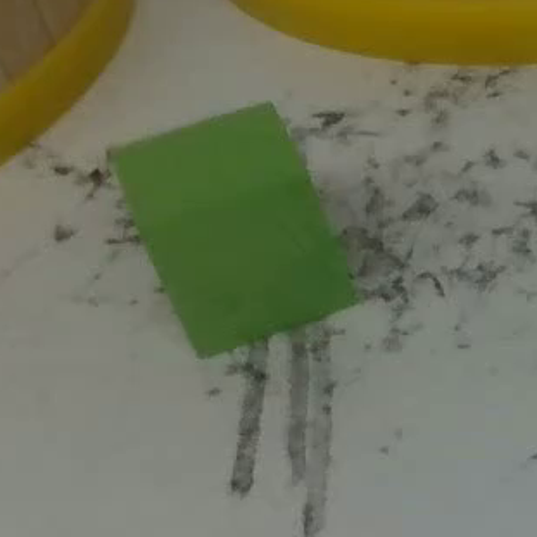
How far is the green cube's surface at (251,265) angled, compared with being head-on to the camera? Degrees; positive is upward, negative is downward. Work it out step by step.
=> Normal (right, down, forward): x=0.10, y=0.51, z=-0.85
Result: -31
